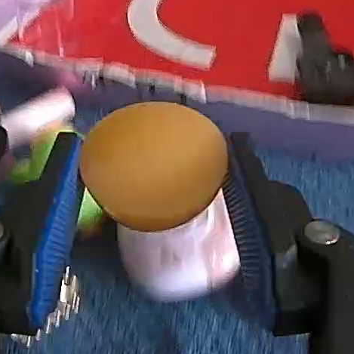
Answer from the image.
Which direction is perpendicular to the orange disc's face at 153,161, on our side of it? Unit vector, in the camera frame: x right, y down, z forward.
x=-0.10, y=-0.45, z=-0.89
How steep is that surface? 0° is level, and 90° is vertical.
12 degrees.
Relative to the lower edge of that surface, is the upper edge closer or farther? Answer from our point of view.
Farther.
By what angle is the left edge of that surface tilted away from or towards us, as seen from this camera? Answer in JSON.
{"direction": "away", "degrees": 9}
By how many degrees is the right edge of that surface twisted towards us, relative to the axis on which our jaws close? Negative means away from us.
9
